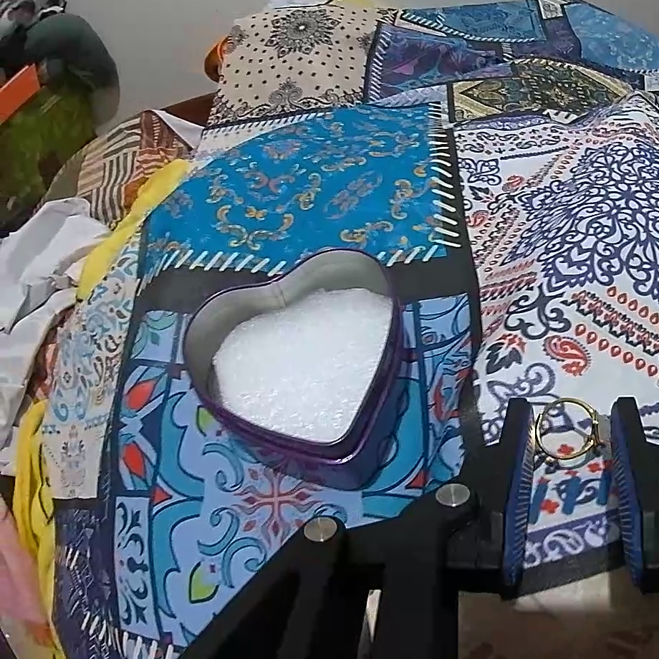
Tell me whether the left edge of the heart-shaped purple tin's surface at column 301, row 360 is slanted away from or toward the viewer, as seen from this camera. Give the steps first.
Normal (right, down, forward): [-0.28, -0.67, -0.68]
Result: Away
